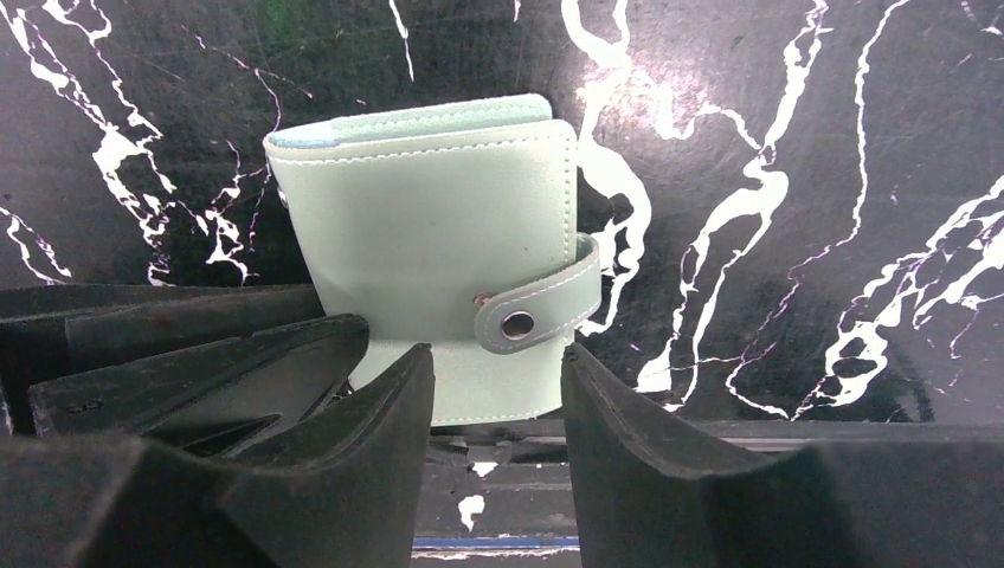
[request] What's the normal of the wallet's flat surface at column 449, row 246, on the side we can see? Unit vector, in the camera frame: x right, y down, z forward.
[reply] [0.00, 0.56, -0.83]
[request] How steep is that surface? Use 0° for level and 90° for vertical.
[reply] 1 degree
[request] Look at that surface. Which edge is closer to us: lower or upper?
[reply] upper
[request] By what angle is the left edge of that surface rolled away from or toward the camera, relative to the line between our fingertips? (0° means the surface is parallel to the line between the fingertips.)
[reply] 0 degrees
